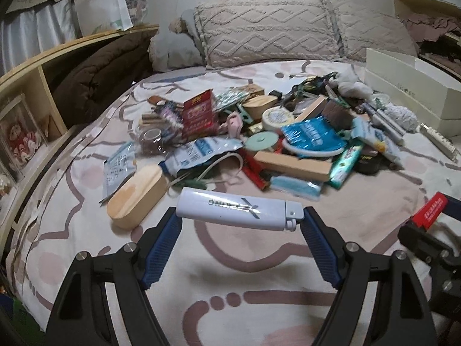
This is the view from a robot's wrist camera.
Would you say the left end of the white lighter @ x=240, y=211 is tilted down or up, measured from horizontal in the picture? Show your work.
Ends: left x=177, y=200; right x=303, y=218
Result: up
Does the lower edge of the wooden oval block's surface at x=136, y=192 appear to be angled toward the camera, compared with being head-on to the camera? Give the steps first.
Normal (right, down, forward): (-0.01, -0.69, -0.72)
Result: yes
